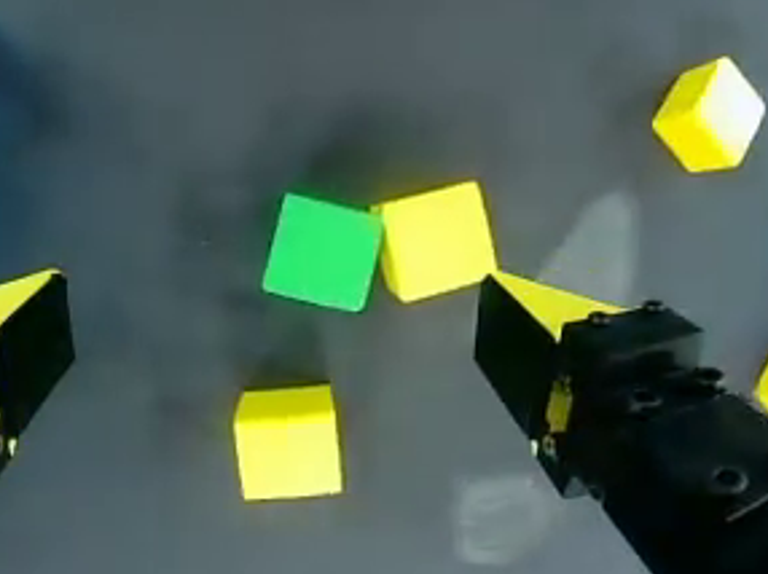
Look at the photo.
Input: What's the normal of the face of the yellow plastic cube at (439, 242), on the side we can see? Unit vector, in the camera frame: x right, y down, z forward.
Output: [0.14, 0.18, -0.97]
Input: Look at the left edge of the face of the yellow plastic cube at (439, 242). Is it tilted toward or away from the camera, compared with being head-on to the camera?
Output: toward
